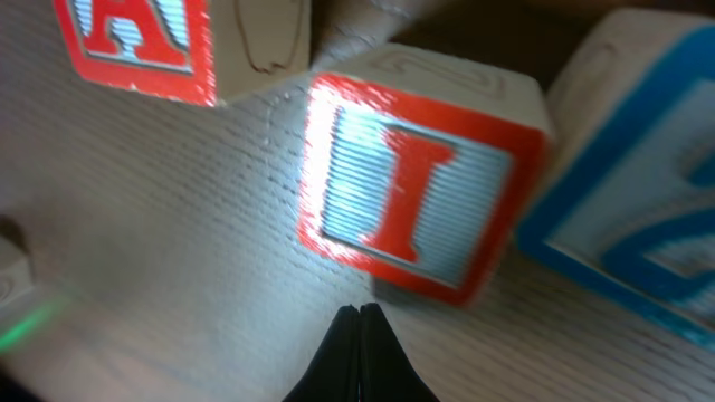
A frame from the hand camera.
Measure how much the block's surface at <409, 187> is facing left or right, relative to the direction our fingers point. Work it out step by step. Normal (right, down, forward): [-0.32, 0.47, -0.82]
Fingers: [0.00, -0.42, 0.91]
Result: 19° left
